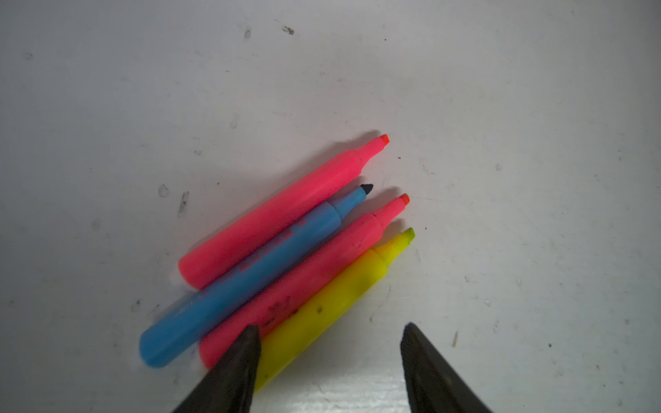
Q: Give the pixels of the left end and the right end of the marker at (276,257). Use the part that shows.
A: (143,360) and (371,183)
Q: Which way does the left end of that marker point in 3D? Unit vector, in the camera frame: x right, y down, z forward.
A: x=-0.78, y=0.56, z=-0.29
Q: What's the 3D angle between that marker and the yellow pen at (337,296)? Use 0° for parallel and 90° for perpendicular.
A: 1 degree
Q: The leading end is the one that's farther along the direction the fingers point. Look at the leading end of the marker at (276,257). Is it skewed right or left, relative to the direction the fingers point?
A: Right
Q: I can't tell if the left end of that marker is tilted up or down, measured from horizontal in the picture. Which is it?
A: Down
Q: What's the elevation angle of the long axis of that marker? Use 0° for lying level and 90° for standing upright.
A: 1 degree
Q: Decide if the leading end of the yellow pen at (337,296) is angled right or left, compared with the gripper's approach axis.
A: Right
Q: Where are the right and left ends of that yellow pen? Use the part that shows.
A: (412,228) and (248,377)
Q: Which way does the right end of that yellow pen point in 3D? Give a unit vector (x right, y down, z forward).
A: x=0.78, y=-0.55, z=0.30
